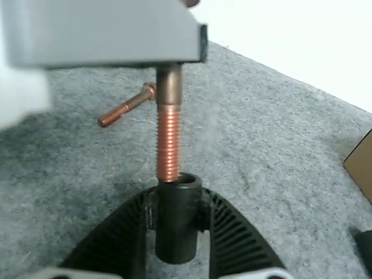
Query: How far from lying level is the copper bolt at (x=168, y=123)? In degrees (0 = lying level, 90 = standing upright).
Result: 63 degrees
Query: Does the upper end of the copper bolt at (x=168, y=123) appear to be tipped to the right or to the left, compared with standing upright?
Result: To the left
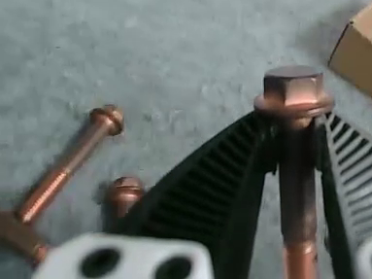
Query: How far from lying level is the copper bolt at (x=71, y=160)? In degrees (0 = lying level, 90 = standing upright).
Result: 5 degrees
